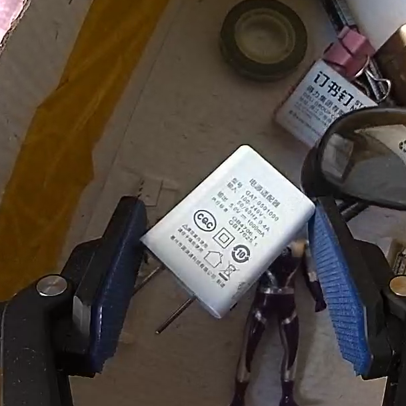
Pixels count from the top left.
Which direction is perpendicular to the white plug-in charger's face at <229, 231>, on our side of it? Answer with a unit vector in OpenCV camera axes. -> [0.05, -0.30, -0.95]
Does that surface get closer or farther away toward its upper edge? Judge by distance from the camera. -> Farther away.
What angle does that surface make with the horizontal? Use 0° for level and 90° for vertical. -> 13 degrees.
